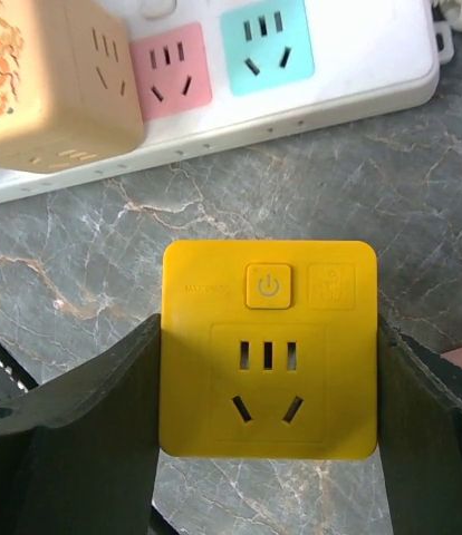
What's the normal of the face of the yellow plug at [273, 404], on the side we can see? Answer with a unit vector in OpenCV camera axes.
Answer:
(-0.10, -0.07, -0.99)
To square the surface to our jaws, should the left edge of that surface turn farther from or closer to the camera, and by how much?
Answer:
0 degrees
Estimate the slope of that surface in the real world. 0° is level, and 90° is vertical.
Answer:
16 degrees
